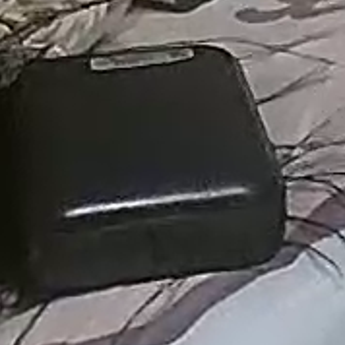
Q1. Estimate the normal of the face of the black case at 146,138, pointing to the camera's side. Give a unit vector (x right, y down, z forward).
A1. (-0.04, -0.80, -0.60)

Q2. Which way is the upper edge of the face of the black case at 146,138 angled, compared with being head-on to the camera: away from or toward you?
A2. away

